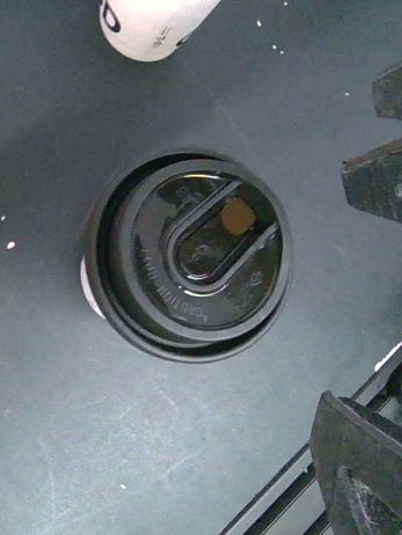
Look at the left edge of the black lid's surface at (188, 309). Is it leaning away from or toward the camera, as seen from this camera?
toward

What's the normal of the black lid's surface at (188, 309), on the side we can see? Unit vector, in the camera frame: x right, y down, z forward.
x=0.40, y=-0.11, z=-0.91

